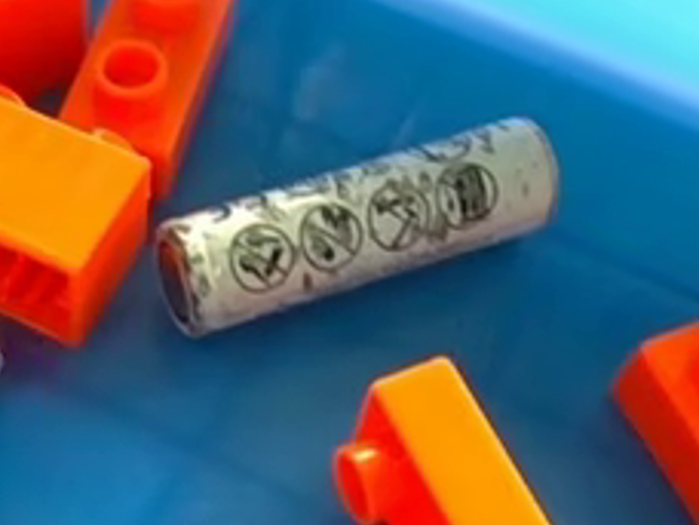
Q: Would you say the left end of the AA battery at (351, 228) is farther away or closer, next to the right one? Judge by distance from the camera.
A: Closer.
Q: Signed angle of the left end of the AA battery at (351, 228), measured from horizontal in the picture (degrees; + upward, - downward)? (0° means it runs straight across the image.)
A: -17
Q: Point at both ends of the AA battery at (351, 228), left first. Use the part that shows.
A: (163, 285) and (557, 165)
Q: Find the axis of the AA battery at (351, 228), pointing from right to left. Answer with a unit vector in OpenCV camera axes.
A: x=-0.88, y=0.25, z=-0.41
